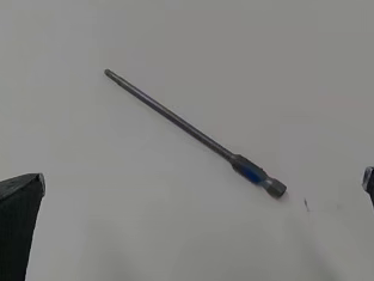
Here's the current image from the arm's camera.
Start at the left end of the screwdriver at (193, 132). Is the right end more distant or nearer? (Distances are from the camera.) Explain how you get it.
Ends: right (284, 194); left (104, 71)
Axis, left to right (right, down, forward): (0.80, 0.56, -0.22)
Result: Nearer
